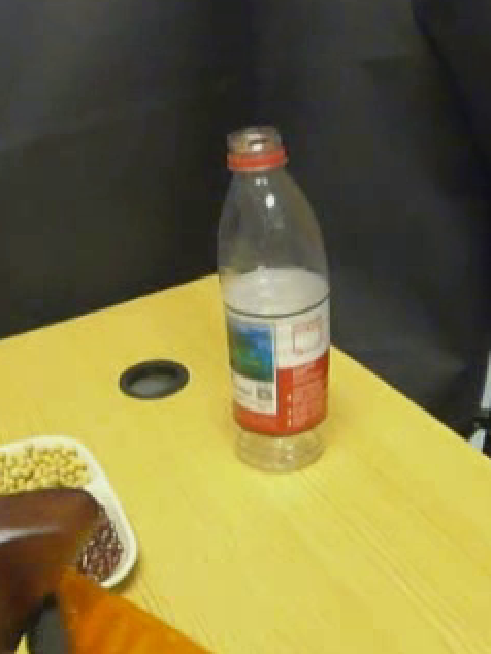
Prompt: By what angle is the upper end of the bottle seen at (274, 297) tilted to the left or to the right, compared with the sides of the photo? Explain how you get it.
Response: Ends: upper (248, 127); lower (281, 469)
Result: 6° left

